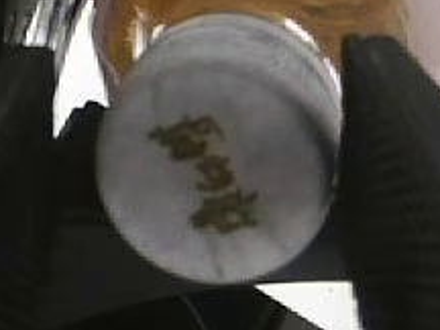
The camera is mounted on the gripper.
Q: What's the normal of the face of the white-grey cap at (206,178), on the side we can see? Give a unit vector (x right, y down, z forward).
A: x=-0.16, y=0.36, z=-0.92
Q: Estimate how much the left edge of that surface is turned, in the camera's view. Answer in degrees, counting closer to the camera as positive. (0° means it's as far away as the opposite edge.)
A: -11
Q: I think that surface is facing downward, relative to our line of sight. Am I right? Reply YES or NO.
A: YES
